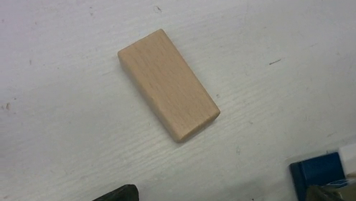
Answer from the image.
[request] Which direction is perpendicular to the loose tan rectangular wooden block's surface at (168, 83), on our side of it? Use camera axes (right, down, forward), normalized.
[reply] x=0.06, y=-0.29, z=-0.95
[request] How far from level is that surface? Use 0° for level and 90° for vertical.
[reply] 2 degrees
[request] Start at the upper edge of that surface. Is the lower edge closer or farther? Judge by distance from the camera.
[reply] closer
